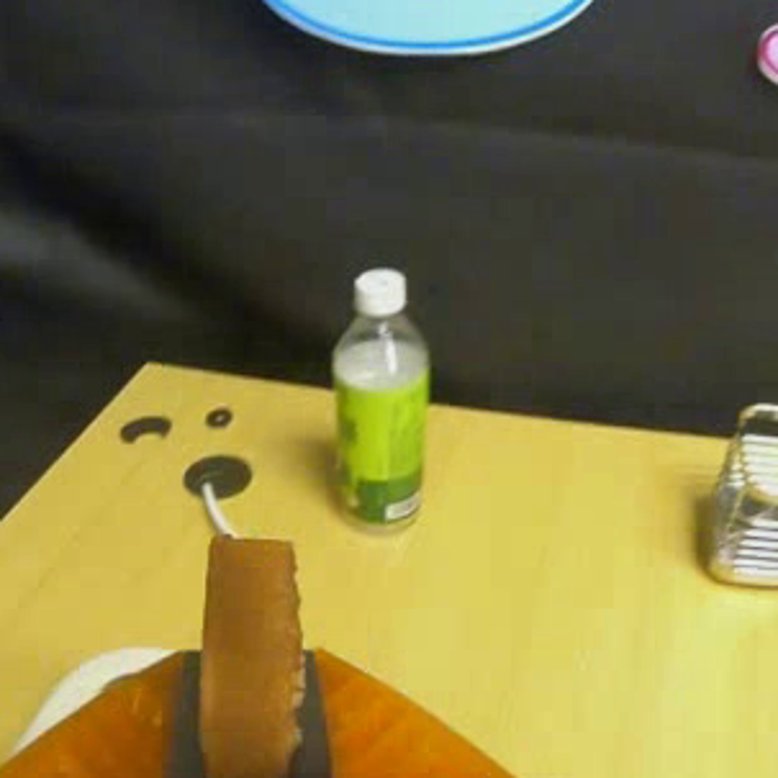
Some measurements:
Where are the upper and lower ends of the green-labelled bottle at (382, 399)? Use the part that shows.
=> (379, 270) and (382, 527)
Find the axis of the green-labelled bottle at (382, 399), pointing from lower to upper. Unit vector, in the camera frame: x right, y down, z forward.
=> [-0.01, -0.93, -0.37]
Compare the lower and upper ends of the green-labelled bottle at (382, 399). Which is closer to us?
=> Upper.
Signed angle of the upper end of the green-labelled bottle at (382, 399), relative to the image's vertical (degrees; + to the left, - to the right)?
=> 1
